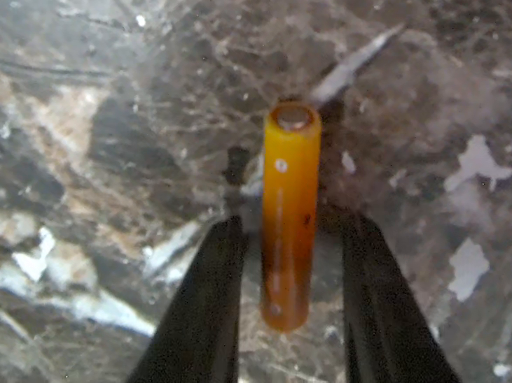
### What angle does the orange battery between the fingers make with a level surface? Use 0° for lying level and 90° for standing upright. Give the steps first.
Ends: lower (282, 331); upper (295, 101)
Axis, upper to lower (right, down, forward): (-0.02, 0.77, 0.64)
Up: (-0.06, 0.65, -0.76)
Result: 1 deg

